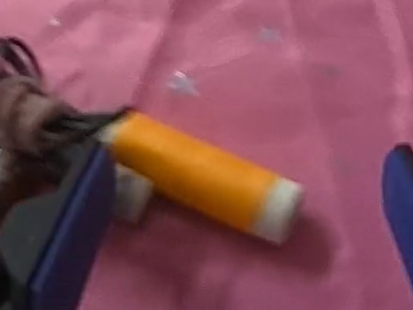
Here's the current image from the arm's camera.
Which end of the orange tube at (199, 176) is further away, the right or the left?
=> the left end
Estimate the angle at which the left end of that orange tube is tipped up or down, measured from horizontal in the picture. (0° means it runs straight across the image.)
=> 28° up
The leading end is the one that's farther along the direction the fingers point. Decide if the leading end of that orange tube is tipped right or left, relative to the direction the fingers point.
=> left
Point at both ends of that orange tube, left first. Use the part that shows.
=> (107, 124) and (294, 223)
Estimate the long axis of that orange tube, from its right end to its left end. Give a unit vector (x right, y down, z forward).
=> x=-0.85, y=-0.44, z=0.29
